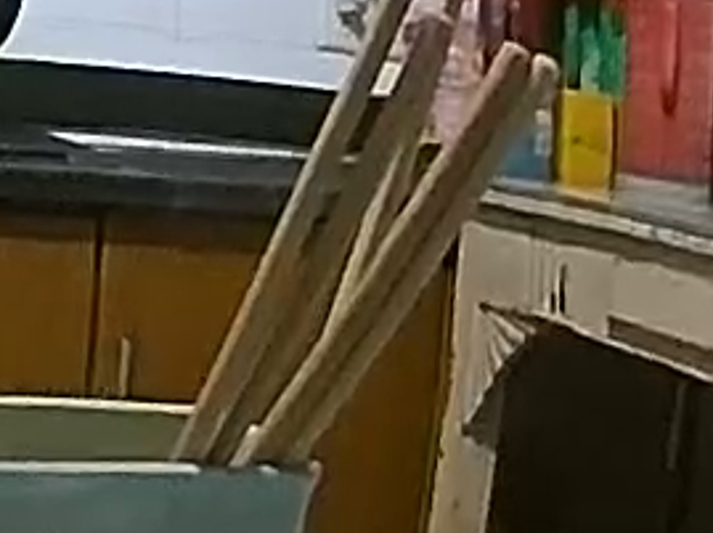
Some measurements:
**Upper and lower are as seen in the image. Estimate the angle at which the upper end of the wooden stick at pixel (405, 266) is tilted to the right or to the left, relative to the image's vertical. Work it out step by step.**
Ends: upper (536, 54); lower (265, 475)
Result: 33° to the right

